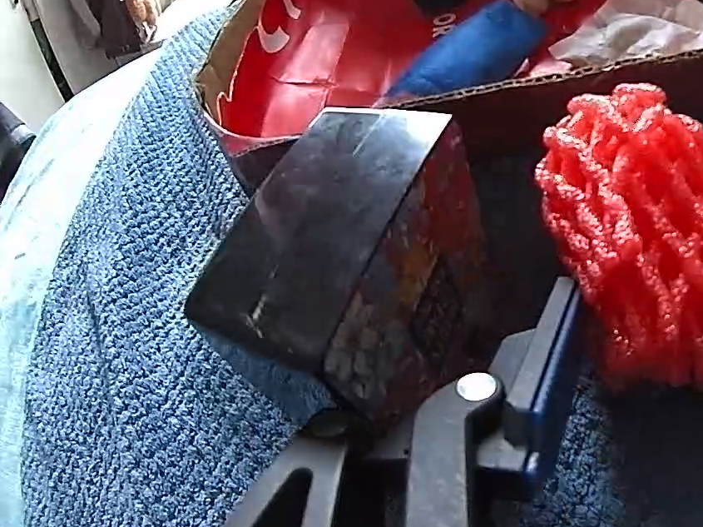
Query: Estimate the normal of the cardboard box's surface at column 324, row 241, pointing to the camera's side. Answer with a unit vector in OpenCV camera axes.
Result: [-0.36, -0.55, -0.76]
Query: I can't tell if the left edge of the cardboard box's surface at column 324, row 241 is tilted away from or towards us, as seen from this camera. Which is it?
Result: away from us
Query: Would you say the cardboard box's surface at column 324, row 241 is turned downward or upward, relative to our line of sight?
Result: upward
